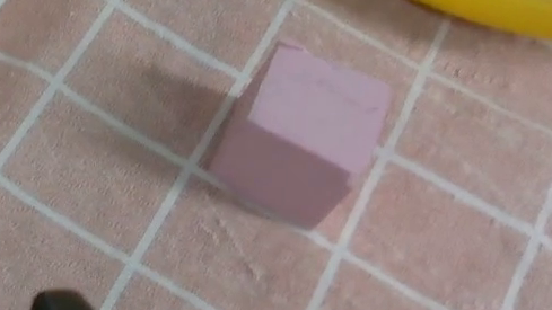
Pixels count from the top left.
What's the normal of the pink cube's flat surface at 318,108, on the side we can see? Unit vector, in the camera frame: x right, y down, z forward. (0.36, -0.47, -0.80)
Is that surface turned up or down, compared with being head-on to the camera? up
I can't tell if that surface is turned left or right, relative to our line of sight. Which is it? right
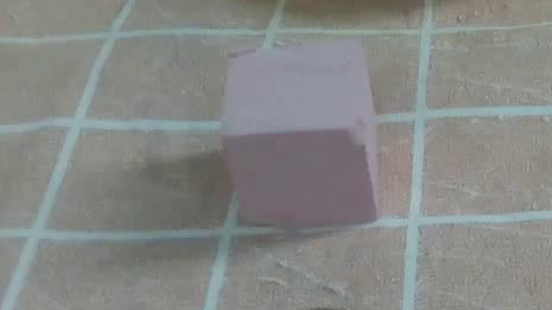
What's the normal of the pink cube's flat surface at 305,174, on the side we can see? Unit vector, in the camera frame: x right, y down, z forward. (-0.10, 0.69, -0.71)
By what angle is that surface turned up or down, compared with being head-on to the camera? 45 deg down
